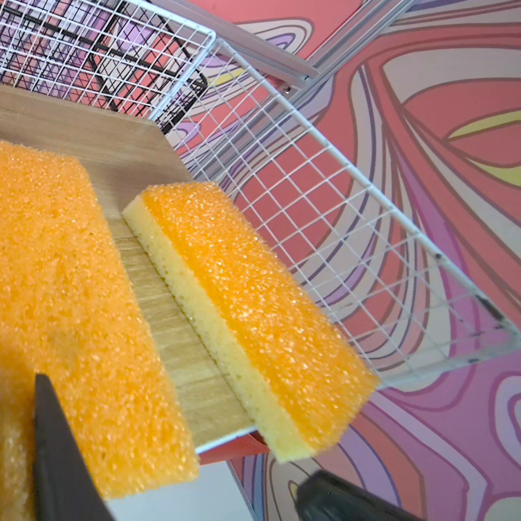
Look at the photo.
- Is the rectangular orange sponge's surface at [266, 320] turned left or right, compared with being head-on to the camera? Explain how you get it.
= Normal (right, down, forward): (0.70, -0.54, -0.46)
Result: Right
